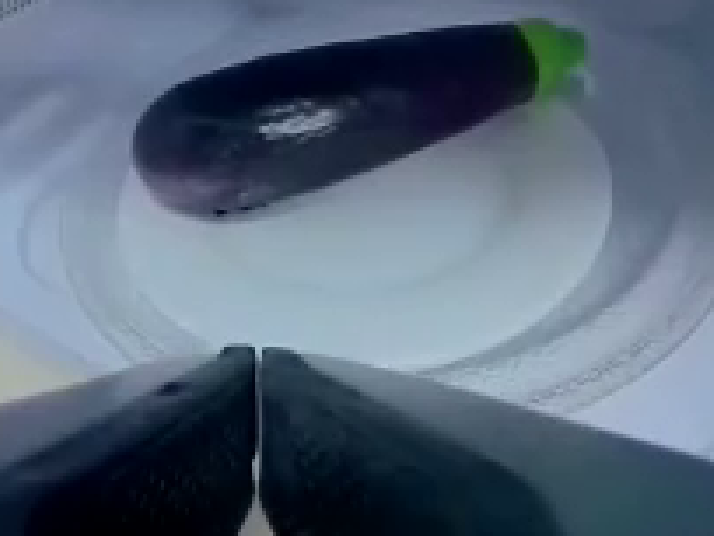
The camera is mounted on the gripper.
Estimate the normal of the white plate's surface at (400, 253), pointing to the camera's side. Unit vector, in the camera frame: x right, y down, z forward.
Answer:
(-0.10, -0.64, -0.76)
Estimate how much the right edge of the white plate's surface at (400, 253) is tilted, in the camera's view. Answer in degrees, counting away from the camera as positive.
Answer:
-4
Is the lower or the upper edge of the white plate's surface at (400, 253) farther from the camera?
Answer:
The upper edge
